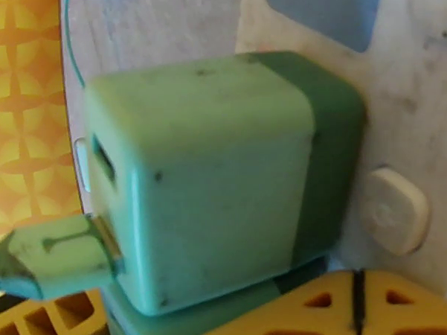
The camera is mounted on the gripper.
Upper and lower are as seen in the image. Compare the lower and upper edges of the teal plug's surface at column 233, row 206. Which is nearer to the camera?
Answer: The upper edge
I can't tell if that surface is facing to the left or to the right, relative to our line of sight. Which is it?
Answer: To the right
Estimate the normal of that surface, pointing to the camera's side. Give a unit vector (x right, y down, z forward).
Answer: (0.42, 0.52, -0.74)
